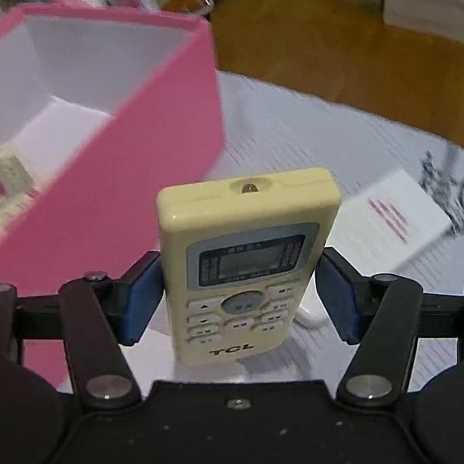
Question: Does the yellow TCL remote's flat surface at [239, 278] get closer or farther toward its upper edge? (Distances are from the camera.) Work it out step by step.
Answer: Normal (right, down, forward): x=0.22, y=0.76, z=-0.61
Result: closer

